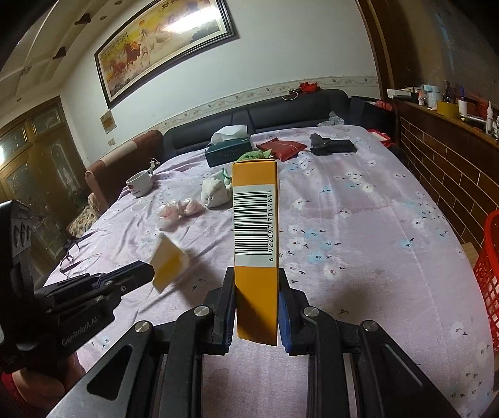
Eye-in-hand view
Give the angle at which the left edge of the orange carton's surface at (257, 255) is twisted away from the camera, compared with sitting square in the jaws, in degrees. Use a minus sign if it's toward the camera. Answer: 14
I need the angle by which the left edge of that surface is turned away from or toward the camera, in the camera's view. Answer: Away by 13°.
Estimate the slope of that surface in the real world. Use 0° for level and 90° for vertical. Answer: 50°.
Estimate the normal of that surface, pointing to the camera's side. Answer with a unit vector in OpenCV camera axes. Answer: [-0.26, -0.08, -0.96]
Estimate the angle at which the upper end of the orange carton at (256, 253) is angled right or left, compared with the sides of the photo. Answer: 0°.
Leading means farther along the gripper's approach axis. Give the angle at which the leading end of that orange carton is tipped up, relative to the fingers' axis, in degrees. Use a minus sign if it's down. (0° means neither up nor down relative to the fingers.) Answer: 74
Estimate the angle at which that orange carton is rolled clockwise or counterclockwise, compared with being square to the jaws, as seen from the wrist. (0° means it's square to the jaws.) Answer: 0°.
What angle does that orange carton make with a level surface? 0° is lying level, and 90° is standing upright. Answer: 49°.
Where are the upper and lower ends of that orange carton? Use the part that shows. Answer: (256, 159) and (255, 346)
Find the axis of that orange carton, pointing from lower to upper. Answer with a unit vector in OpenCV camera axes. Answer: [0.00, -1.00, 0.08]
